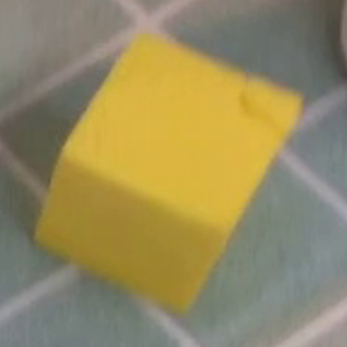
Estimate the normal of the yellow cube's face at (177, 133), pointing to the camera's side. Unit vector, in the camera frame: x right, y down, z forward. [0.21, -0.51, -0.84]
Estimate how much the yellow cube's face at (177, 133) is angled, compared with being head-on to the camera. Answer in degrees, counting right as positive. 14
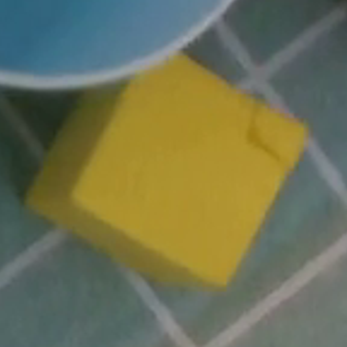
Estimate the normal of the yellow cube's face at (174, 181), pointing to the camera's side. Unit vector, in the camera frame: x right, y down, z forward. [0.33, -0.04, -0.94]
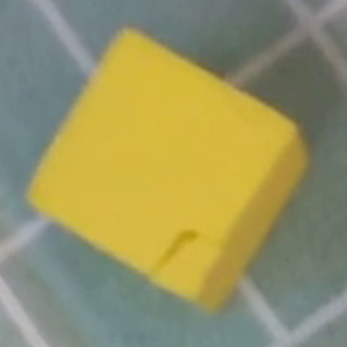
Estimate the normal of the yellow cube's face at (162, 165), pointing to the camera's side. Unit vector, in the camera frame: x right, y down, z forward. [-0.16, -0.16, -0.97]
